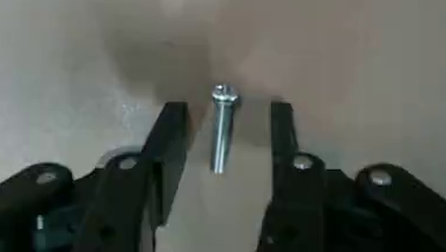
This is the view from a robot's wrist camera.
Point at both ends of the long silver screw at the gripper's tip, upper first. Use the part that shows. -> 226,85 and 218,173
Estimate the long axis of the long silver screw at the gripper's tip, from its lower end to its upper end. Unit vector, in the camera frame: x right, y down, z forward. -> x=0.07, y=-0.84, z=-0.54
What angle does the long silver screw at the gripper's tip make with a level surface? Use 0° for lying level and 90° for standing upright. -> 2 deg
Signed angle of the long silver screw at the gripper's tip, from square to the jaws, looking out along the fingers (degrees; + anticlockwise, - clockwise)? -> -6
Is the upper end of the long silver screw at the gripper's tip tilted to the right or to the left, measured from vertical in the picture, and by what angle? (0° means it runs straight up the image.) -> to the right by 5 deg
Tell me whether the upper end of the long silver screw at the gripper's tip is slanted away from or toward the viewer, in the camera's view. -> toward the viewer
